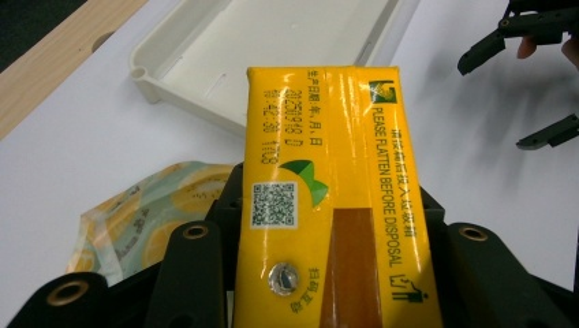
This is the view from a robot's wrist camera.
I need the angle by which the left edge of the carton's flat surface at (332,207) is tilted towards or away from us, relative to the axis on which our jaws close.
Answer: 0 degrees
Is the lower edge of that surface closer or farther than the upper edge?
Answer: closer
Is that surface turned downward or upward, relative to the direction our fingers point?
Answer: up
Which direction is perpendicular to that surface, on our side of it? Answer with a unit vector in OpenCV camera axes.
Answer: x=0.00, y=-0.35, z=-0.94
